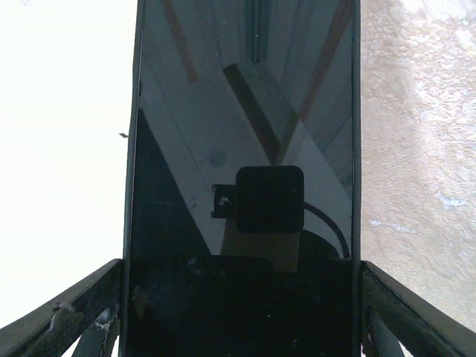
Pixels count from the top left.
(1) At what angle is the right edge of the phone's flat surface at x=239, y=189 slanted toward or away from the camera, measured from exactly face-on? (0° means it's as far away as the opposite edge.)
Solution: 4 degrees toward the camera
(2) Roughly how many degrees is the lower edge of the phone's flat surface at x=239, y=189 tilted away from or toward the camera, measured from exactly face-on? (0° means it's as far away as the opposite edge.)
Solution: 2 degrees toward the camera
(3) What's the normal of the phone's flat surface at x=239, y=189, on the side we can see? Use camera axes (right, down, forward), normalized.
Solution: (-0.07, -0.07, -0.99)
